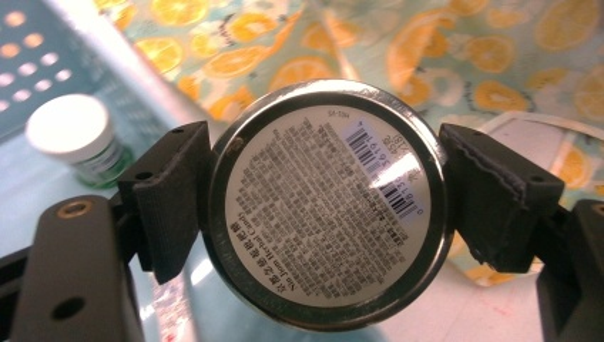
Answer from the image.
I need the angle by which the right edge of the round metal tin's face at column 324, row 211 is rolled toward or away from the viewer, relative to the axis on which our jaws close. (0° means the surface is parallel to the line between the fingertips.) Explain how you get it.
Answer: Normal (right, down, forward): (0.00, 0.03, -1.00)
Line between the fingertips: (1.00, 0.00, 0.00)
Result: 0°
